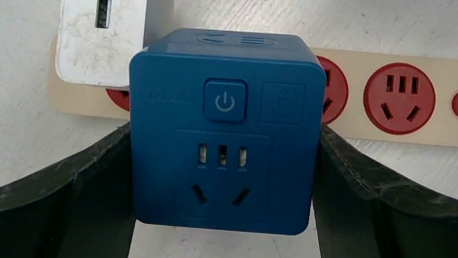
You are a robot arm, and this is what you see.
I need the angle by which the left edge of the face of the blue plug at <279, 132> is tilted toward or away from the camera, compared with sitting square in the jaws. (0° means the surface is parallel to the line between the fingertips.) away by 3°
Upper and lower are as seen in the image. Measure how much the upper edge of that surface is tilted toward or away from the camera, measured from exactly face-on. toward by 22°
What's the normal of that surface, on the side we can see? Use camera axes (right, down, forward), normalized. (-0.09, 0.37, -0.93)
